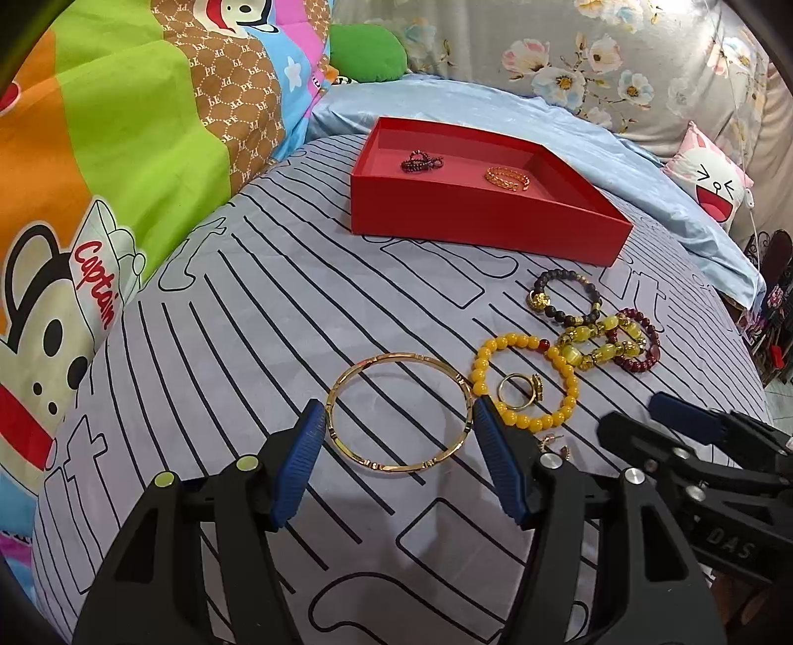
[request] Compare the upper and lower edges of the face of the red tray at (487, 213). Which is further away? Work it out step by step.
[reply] Normal (right, down, forward): x=-0.03, y=0.78, z=-0.62
Result: Lower
